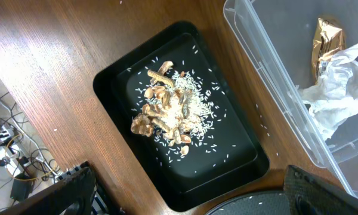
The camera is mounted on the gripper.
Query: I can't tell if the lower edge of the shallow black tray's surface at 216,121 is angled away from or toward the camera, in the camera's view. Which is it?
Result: Away
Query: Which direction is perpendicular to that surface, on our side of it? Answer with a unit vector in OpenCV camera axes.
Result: [-0.15, 0.19, -0.97]
